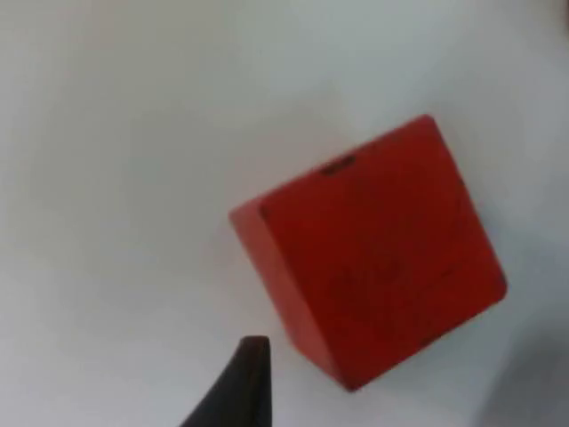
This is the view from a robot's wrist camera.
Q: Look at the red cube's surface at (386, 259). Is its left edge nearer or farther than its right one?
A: nearer
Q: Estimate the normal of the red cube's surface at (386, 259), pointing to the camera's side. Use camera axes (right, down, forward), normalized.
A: x=0.23, y=-0.05, z=-0.97
